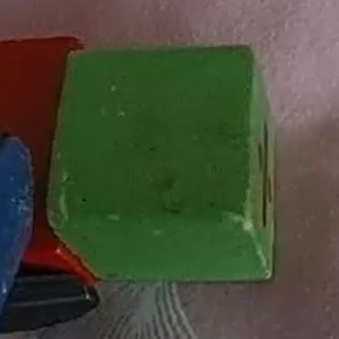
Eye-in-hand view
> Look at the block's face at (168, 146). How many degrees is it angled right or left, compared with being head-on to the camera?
left by 11 degrees
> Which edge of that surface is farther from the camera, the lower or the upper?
the upper edge
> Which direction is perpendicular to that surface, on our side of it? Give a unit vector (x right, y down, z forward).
x=-0.18, y=-0.39, z=-0.90
